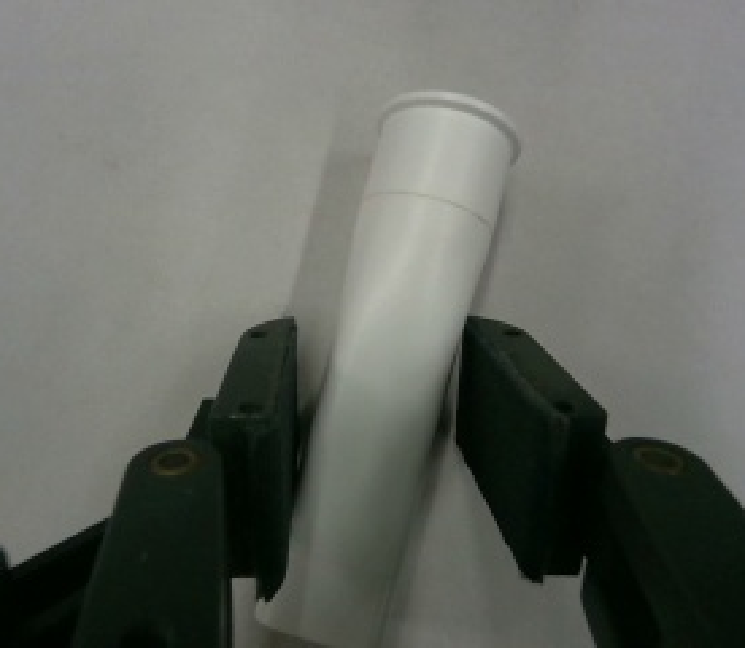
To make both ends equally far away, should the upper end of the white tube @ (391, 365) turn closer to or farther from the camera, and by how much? turn it 7 deg closer to the camera
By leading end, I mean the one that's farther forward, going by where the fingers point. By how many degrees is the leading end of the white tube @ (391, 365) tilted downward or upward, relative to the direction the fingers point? 64 deg up
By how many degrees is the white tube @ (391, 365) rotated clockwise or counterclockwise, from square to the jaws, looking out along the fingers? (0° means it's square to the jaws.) 16 deg CW
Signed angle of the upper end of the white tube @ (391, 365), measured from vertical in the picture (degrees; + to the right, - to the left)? 14
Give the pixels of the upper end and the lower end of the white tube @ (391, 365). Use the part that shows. (457, 94) and (323, 645)
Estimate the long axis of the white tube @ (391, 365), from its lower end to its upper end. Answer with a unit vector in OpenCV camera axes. (0.24, -0.96, 0.15)
